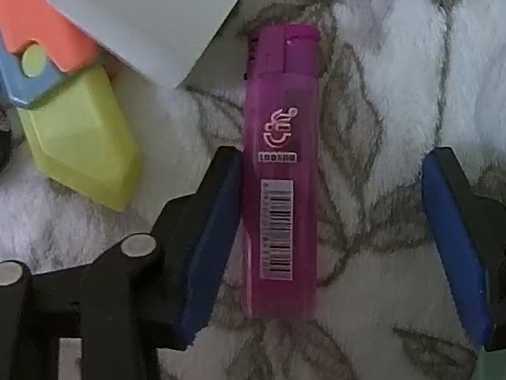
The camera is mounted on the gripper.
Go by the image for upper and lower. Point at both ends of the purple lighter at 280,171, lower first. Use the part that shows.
284,317 and 280,24

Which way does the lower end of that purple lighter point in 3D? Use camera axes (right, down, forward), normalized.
x=0.00, y=1.00, z=0.07

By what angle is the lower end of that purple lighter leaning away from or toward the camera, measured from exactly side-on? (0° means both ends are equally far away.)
away by 2°

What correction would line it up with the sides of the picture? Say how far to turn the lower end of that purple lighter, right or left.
turn it left by 1°

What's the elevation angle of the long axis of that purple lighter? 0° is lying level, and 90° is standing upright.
3°

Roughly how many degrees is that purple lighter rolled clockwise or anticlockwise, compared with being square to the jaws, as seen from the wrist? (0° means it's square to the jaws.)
anticlockwise by 1°

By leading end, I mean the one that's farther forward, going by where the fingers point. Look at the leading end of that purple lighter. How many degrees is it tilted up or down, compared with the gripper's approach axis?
up by 61°

